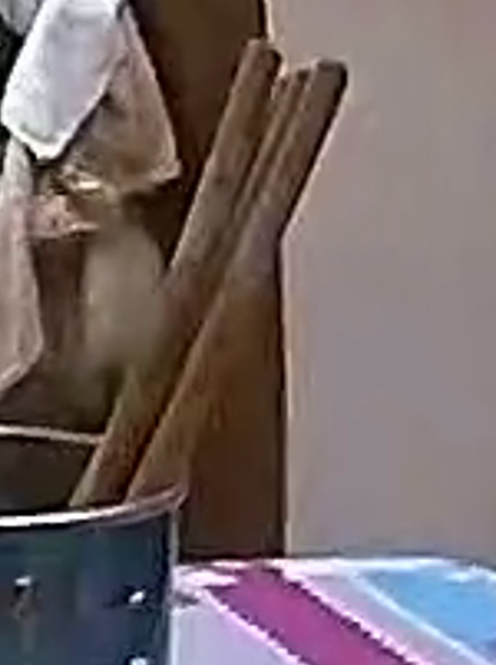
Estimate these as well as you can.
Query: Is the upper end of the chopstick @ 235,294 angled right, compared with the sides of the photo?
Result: Yes.
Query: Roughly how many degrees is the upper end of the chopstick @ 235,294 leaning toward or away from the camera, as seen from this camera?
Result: Away by 5°.
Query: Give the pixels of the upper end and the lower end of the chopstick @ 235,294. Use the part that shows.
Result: 325,57 and 136,530
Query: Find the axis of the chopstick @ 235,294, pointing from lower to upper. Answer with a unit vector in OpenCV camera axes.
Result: [0.41, -0.91, 0.07]
